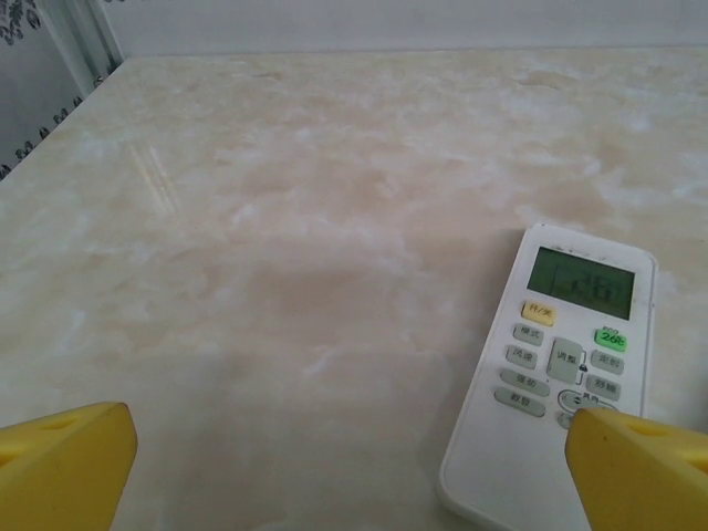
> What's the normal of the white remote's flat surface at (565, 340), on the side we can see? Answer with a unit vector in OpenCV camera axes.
(-0.04, -0.67, -0.74)
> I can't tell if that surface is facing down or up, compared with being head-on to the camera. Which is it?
Up.
